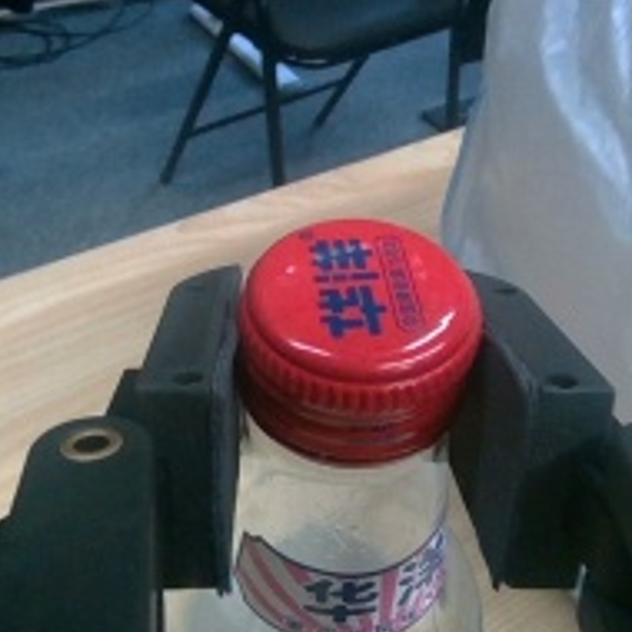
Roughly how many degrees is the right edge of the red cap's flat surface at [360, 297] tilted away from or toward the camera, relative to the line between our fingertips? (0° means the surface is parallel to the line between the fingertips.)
1° toward
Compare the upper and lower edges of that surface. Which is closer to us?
lower
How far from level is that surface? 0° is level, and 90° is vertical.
5°
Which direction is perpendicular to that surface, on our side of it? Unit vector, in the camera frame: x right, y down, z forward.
x=0.03, y=-0.73, z=-0.68
